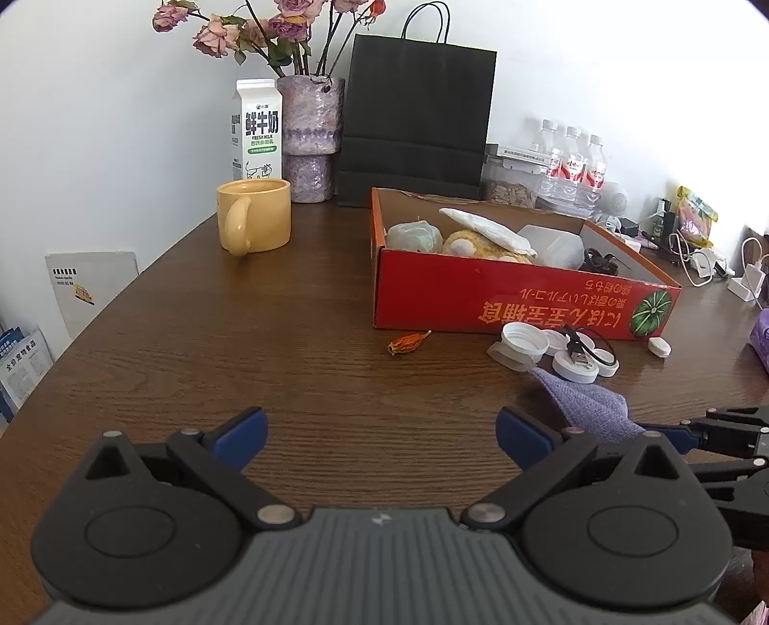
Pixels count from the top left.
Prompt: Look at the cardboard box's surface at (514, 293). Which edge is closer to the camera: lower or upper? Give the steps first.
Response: Normal (right, down, forward): [0.04, 0.55, -0.83]
Result: upper

